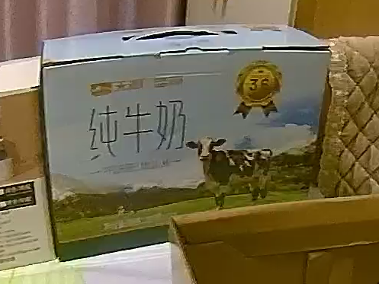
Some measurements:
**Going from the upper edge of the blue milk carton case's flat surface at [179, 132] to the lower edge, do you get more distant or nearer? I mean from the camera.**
More distant.

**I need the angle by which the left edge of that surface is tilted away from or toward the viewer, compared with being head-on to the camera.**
Toward by 14 degrees.

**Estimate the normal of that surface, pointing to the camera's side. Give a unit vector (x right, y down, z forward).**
x=0.24, y=0.35, z=-0.91

